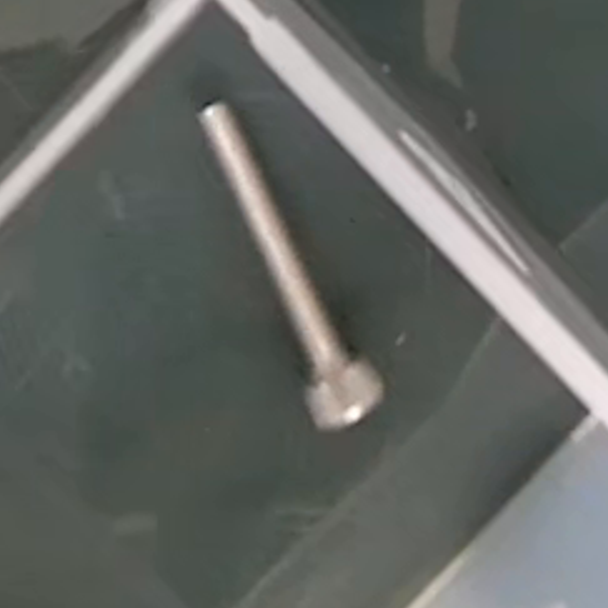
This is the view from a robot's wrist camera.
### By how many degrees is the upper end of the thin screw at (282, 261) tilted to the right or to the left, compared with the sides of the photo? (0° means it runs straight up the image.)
to the left by 25 degrees

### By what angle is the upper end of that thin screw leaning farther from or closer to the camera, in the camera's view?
closer to the camera by 4 degrees

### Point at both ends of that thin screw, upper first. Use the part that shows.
(210, 103) and (355, 422)

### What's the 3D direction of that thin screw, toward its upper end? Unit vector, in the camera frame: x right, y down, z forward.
[-0.44, -0.89, -0.09]

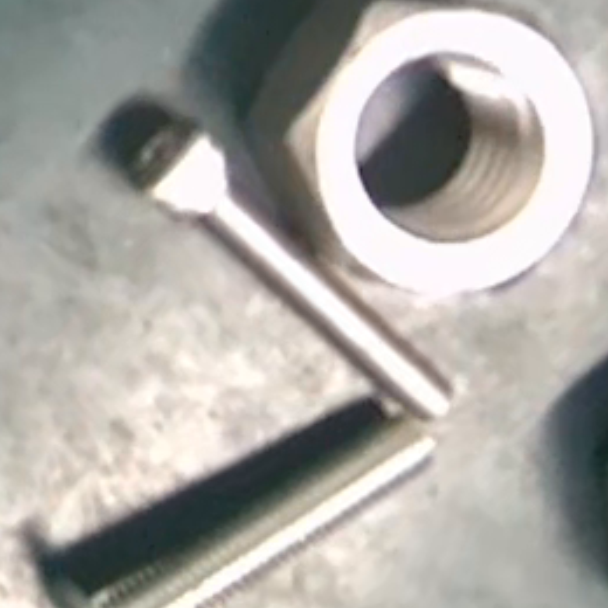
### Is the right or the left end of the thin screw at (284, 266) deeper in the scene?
the right end

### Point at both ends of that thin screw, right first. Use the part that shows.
(445, 415) and (138, 131)

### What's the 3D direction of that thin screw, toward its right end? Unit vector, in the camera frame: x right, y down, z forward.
[0.63, 0.60, 0.49]

